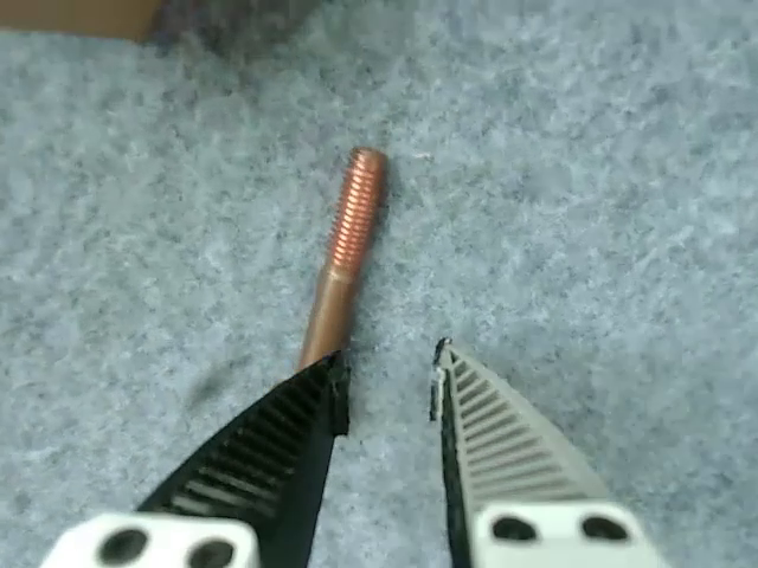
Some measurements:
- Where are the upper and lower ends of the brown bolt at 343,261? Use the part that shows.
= 369,148 and 316,374
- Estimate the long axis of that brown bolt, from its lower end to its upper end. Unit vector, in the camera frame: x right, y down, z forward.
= (0.24, -0.89, -0.39)
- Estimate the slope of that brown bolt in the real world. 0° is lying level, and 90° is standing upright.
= 2°
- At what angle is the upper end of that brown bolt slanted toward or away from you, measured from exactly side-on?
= 23° toward me
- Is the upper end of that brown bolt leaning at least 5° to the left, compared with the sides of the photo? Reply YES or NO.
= NO
